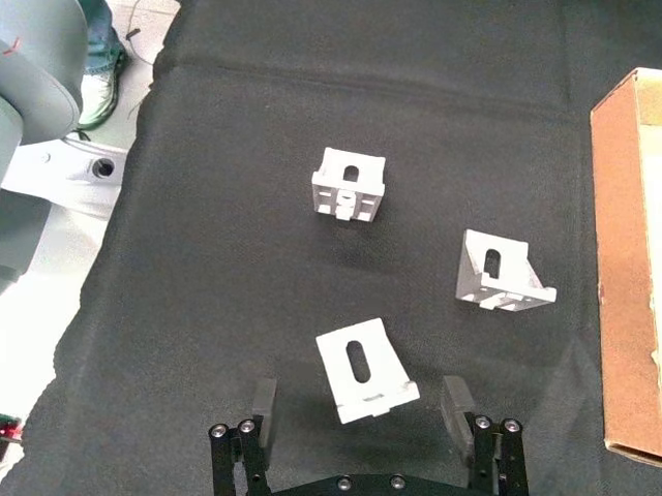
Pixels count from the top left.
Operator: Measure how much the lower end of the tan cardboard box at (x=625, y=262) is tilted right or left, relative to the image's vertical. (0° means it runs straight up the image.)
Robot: Right by 1°
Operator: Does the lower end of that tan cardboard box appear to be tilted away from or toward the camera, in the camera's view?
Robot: Toward
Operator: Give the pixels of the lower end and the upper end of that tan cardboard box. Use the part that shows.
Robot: (x=628, y=458) and (x=622, y=72)
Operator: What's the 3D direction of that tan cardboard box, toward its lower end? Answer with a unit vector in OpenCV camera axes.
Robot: x=-0.14, y=0.96, z=-0.22
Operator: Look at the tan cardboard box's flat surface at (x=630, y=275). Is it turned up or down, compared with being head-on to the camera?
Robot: Up
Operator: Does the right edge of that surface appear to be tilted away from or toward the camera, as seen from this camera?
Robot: Toward
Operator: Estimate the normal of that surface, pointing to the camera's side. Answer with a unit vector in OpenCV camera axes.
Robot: x=-0.99, y=-0.13, z=0.02
